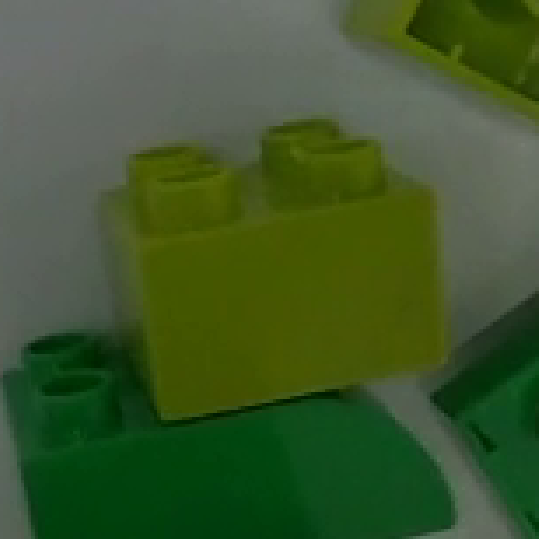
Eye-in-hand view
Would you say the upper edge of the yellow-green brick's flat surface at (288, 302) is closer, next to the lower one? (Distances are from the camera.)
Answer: Yes
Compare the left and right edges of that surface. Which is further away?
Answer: The right edge
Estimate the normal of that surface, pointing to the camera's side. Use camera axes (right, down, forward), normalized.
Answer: (0.22, 0.16, -0.96)
